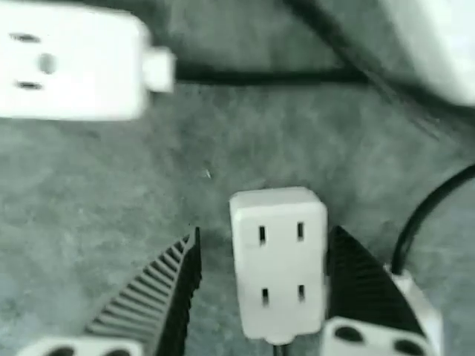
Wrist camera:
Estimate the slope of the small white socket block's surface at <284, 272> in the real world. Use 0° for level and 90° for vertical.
1 degree
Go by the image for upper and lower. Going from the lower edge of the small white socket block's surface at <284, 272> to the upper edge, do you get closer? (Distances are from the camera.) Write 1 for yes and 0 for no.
1
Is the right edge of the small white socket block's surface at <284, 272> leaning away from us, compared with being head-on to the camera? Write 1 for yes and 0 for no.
1
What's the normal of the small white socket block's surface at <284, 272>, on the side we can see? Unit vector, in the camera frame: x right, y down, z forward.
(0.11, 0.21, -0.97)
